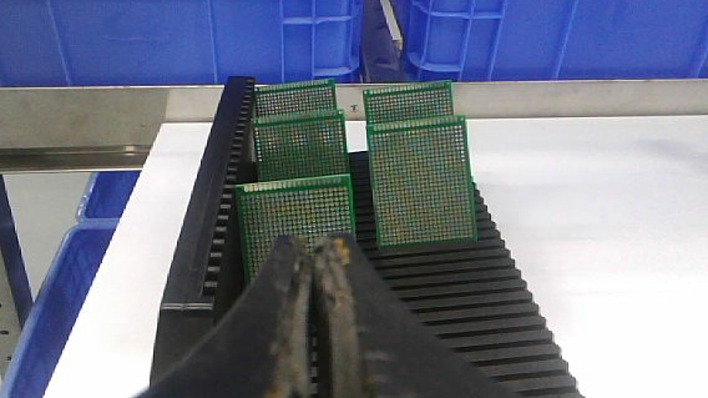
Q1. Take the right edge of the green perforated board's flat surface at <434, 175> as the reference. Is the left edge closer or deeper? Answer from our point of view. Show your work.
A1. Normal (right, down, forward): x=0.08, y=0.15, z=-0.99
Result: closer

